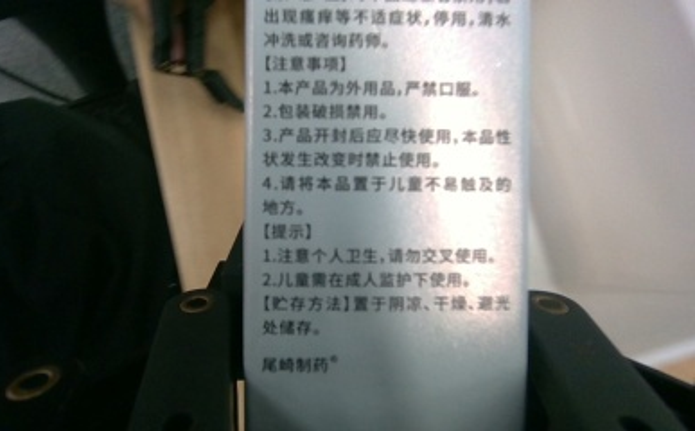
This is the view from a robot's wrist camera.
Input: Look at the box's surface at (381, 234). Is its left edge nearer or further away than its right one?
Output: nearer
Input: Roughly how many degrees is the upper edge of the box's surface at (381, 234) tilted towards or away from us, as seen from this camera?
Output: 4° towards
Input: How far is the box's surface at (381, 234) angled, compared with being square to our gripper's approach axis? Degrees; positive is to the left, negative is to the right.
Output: 0
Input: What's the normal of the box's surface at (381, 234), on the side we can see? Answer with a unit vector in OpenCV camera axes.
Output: x=0.09, y=0.02, z=-1.00
